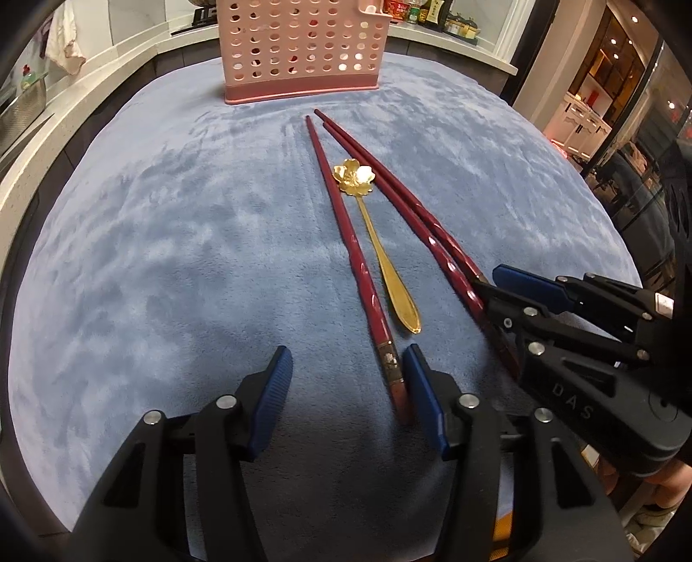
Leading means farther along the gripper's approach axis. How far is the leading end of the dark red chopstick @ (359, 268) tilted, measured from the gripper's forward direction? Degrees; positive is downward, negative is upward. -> -49
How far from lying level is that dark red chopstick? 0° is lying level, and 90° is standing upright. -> 0°.
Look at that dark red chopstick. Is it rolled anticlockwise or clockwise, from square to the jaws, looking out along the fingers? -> Anticlockwise.
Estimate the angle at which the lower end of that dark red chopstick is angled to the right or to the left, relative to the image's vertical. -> To the right by 18°.
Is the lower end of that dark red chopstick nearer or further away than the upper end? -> Nearer.
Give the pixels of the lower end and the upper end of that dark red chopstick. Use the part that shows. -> (408, 422) and (306, 116)
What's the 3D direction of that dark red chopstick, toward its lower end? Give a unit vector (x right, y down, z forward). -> [0.26, 0.87, -0.42]
